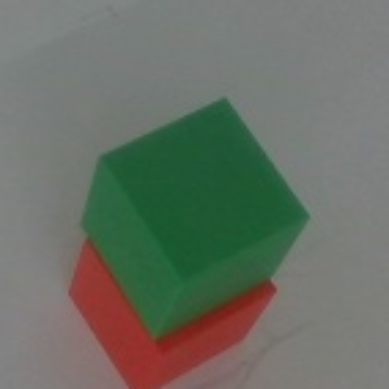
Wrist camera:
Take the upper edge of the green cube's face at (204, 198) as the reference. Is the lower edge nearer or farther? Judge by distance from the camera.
Nearer.
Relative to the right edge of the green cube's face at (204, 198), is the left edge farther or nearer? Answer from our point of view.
Nearer.
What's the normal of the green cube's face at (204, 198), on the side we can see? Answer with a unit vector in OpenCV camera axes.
[0.21, -0.42, -0.88]
